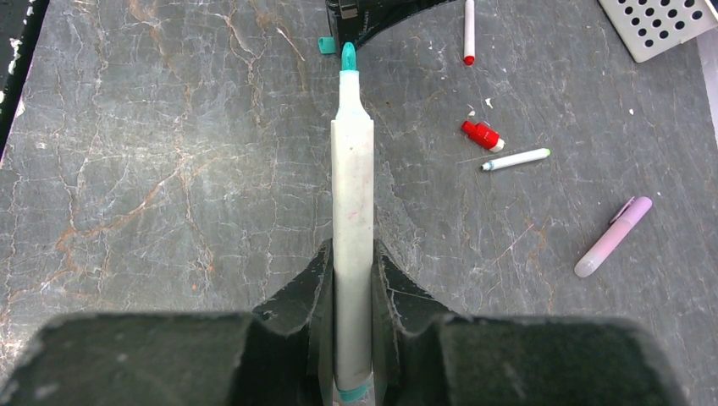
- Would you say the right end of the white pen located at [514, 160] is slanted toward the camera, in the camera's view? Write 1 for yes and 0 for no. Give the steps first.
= Ends: right [550, 151]; left [481, 167]
Axis, left to right (right, down, forward): [0.90, -0.22, 0.36]
Result: 0
